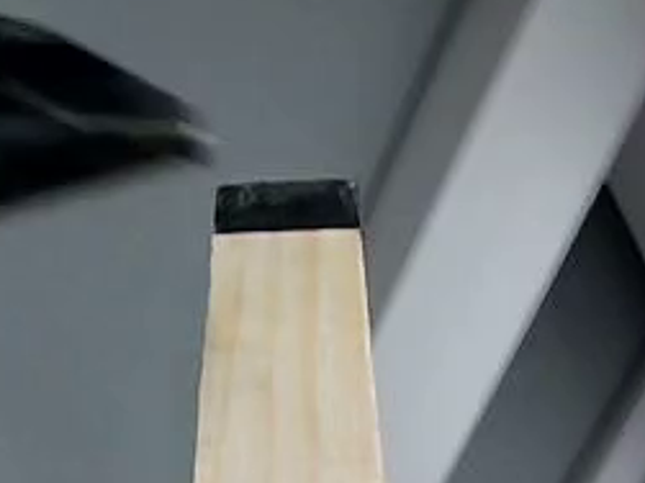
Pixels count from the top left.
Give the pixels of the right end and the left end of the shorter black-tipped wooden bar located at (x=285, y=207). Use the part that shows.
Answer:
(x=358, y=203) and (x=213, y=210)
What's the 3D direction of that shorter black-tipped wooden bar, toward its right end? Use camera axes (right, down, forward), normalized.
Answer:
x=1.00, y=-0.03, z=0.02
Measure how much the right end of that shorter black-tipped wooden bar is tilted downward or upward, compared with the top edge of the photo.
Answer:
3° up
